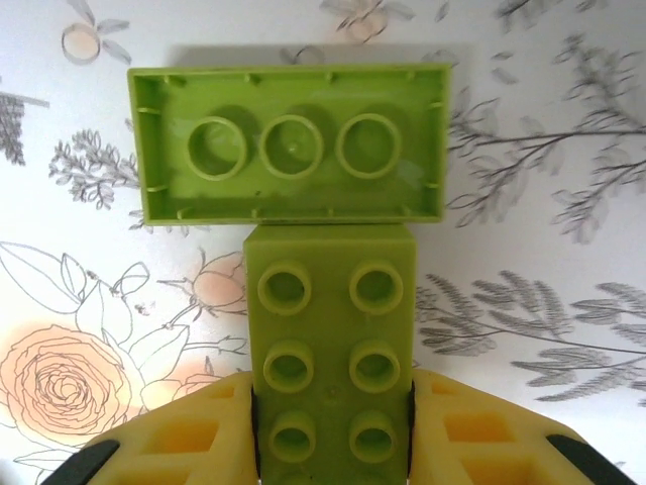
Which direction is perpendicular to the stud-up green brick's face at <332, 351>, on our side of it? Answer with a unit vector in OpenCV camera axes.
[-0.05, 0.20, -0.98]
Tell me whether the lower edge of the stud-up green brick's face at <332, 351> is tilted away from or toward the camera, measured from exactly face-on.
away
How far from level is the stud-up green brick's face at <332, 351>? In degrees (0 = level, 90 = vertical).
2°
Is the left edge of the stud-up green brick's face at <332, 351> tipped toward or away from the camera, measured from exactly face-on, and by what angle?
away by 2°
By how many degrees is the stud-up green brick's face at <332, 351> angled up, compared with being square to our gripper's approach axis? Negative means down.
13
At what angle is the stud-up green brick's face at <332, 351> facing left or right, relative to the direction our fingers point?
left by 3°
